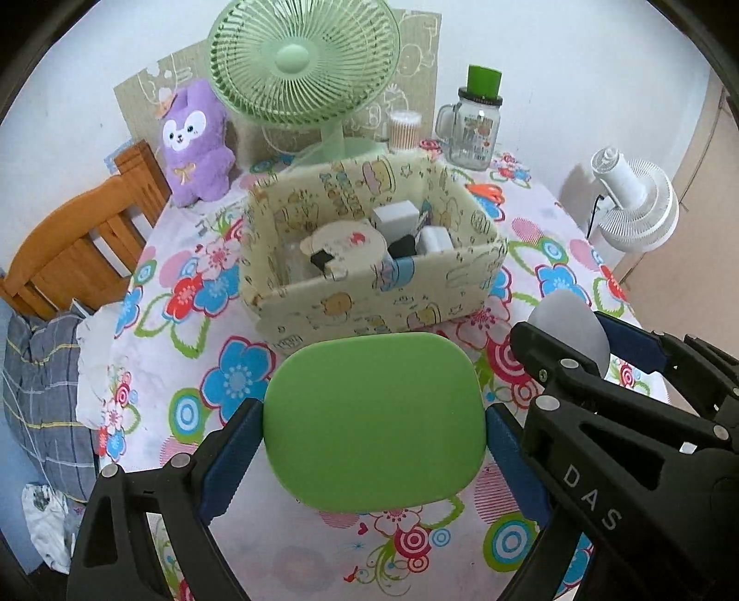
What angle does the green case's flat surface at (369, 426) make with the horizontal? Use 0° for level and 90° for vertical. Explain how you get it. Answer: Normal (right, down, forward): [0.00, -0.39, -0.92]
Up: [-0.03, -0.56, -0.82]
Result: 12 degrees
